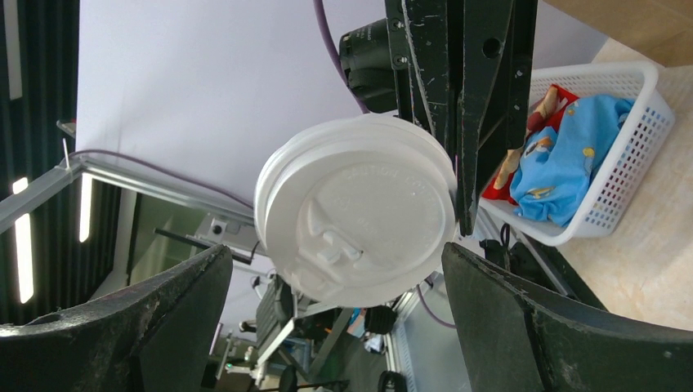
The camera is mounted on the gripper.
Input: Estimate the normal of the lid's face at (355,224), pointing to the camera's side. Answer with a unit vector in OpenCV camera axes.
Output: (0.07, 0.43, -0.90)
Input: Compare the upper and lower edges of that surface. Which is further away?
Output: lower
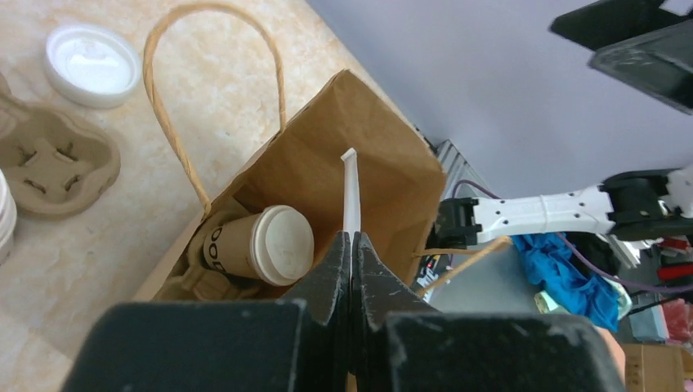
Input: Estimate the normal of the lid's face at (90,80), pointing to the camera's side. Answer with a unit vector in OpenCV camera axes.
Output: (0.70, -0.27, -0.67)
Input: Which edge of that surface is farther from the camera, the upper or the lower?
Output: upper
